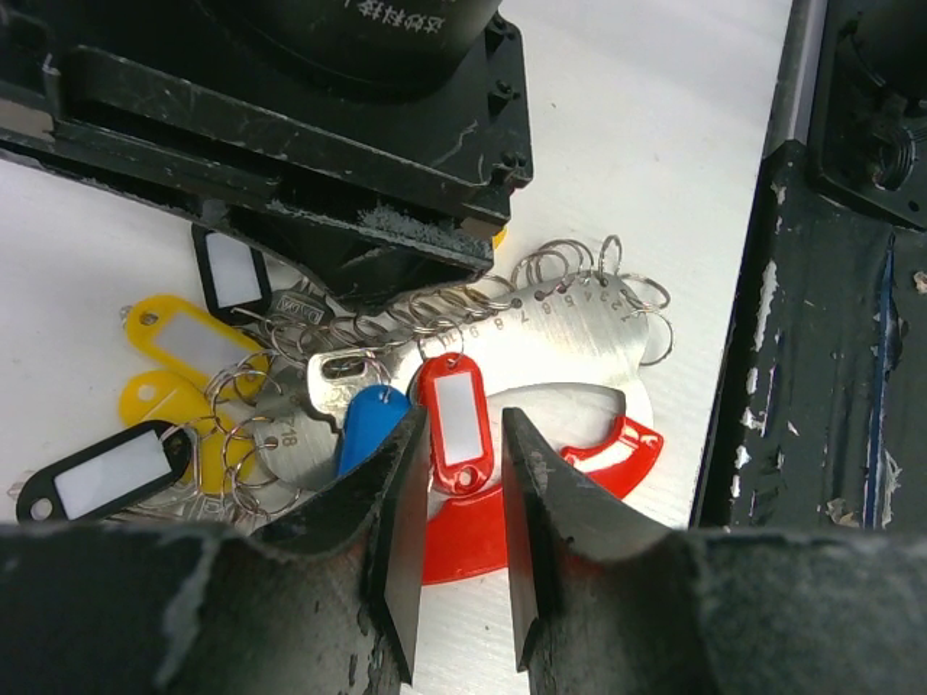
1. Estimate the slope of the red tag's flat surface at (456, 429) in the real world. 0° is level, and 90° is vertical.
11 degrees.
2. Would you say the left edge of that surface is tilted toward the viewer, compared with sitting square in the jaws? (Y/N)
Y
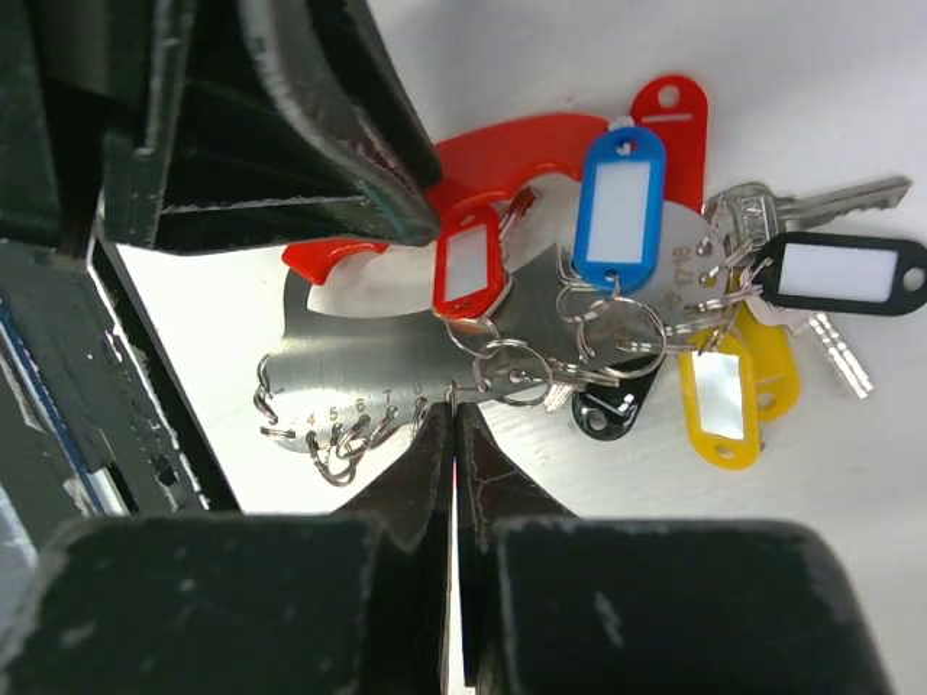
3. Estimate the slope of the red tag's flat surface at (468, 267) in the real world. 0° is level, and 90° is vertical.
44 degrees.
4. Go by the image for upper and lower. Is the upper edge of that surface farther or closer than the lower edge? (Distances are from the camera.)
Farther.
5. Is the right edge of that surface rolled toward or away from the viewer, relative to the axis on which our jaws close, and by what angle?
23 degrees toward.
